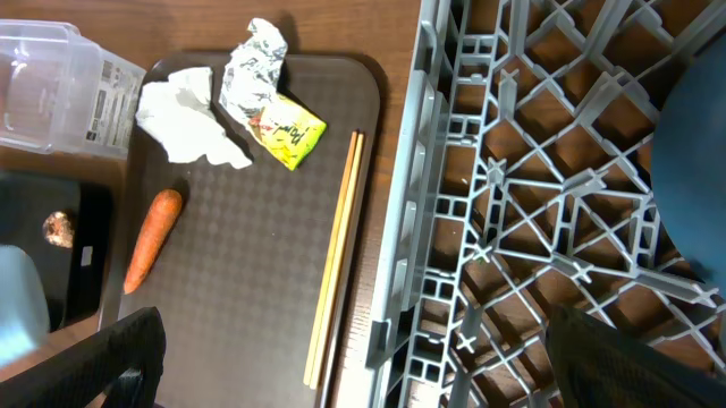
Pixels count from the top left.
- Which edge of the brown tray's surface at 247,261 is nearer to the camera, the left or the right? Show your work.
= Normal (right, down, forward): [-0.34, -0.06, -0.94]
Result: Right
